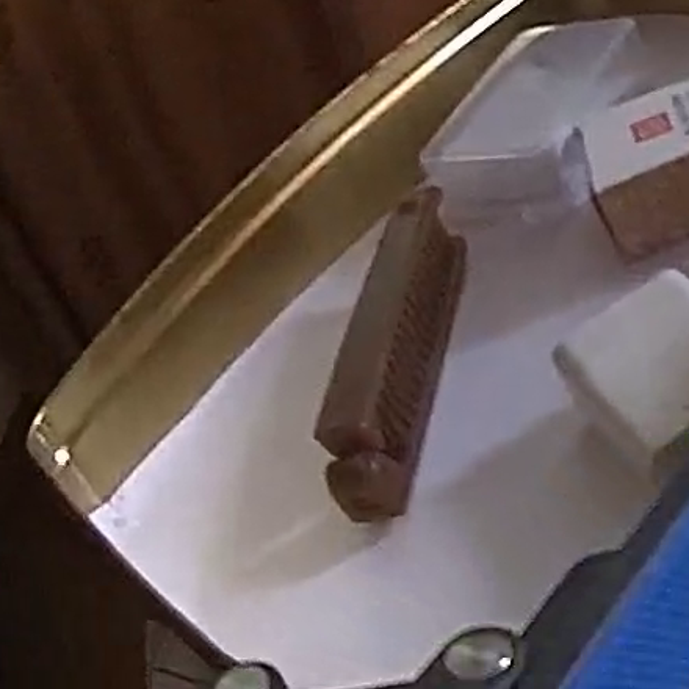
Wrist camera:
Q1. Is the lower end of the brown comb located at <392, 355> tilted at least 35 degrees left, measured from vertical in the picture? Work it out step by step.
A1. Ends: lower <358, 522>; upper <439, 191>
Result: no

